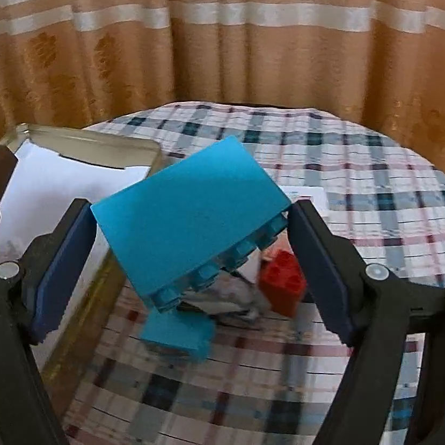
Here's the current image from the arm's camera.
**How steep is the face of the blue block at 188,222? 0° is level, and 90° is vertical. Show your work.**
Normal (right, down, forward): x=0.09, y=-0.38, z=-0.92
Up: x=-0.03, y=-0.66, z=-0.75
Result: 20°

